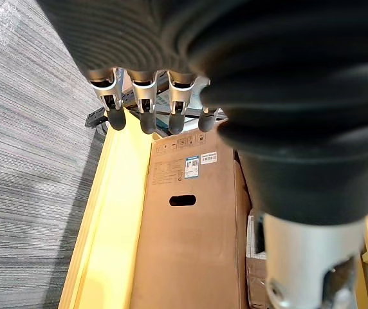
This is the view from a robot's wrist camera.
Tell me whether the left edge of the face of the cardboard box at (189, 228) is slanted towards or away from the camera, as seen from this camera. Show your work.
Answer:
Normal (right, down, forward): (-0.53, -0.39, -0.75)
Result: Away from the camera
